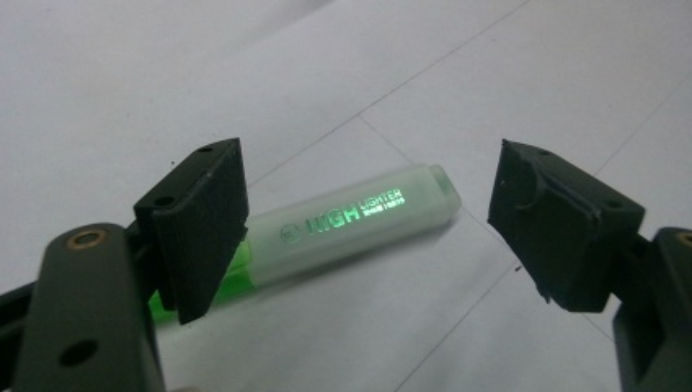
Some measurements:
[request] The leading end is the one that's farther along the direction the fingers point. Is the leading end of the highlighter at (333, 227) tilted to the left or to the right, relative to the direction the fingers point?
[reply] Right
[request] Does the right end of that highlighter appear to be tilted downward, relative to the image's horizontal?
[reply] Nope
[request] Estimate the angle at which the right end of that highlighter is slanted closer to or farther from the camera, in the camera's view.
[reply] 8 degrees farther
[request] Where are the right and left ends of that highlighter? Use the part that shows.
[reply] (453, 181) and (207, 275)
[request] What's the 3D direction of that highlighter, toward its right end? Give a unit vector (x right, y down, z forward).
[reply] (0.92, -0.34, 0.18)
